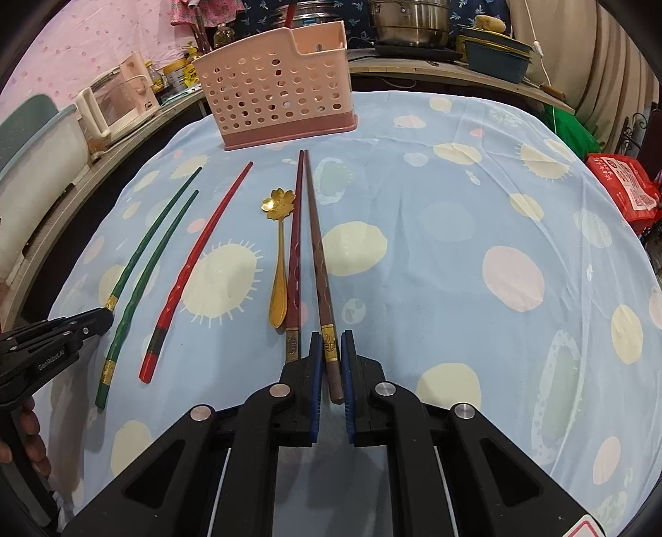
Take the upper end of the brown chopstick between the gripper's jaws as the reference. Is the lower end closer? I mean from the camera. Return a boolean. true
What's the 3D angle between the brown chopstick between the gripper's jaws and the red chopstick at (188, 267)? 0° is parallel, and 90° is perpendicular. 15°
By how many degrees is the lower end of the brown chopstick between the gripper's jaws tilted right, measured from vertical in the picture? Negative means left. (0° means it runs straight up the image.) 7
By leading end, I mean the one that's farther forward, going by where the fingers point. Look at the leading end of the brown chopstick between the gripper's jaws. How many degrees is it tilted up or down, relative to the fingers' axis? up by 38°
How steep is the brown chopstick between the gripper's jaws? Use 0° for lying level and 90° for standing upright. 1°
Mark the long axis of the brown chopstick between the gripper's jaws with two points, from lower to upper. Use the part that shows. (339, 404) and (305, 150)
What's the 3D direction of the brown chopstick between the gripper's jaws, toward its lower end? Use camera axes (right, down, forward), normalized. (0.12, 0.76, -0.63)
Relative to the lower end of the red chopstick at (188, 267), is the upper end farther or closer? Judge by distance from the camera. farther
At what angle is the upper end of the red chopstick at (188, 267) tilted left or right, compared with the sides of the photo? right by 26°
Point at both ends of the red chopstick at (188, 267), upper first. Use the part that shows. (252, 161) and (143, 382)
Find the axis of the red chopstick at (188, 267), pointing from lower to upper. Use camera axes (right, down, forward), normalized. (0.13, -0.80, 0.59)
